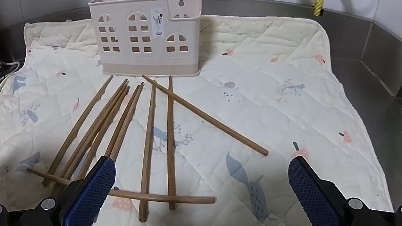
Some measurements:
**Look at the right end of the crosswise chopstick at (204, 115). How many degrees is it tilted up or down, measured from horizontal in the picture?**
down by 32°

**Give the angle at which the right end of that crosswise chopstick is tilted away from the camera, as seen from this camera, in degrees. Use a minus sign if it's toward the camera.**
-29

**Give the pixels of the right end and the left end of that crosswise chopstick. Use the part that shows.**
(267, 154) and (142, 75)

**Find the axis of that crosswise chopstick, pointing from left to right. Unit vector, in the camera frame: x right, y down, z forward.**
(0.75, 0.48, -0.45)

